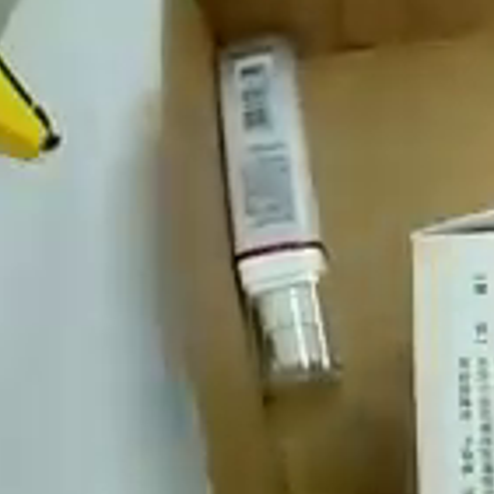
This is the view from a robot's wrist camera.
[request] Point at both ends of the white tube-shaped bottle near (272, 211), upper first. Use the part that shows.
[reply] (250, 40) and (303, 380)
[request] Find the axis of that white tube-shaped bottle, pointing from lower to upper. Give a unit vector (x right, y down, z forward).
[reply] [-0.14, -0.95, 0.29]
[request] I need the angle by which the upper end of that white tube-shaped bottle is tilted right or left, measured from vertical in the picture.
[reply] Left by 9°
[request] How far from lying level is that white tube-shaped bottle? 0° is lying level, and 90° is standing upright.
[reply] 3°
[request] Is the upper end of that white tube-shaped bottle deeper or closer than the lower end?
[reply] Deeper
